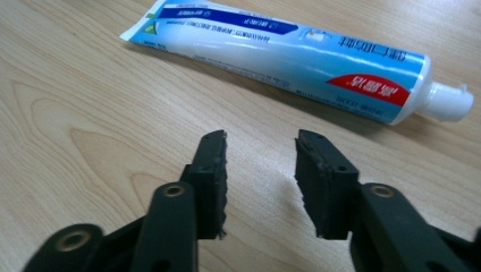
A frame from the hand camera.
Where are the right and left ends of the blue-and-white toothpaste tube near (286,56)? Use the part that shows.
(468,110) and (123,9)
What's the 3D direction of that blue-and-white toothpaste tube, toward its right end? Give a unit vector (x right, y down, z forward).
[0.86, 0.38, -0.34]
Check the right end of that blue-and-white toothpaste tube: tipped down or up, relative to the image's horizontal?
down
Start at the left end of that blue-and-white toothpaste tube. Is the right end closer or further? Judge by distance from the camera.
closer
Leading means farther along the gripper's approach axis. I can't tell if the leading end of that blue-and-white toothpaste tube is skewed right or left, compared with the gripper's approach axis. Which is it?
left
